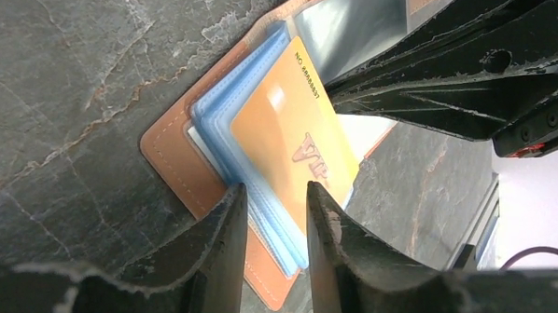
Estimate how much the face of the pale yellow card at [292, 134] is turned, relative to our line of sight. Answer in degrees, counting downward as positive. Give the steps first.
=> Normal (right, down, forward): x=0.77, y=0.07, z=-0.63
Result: 4
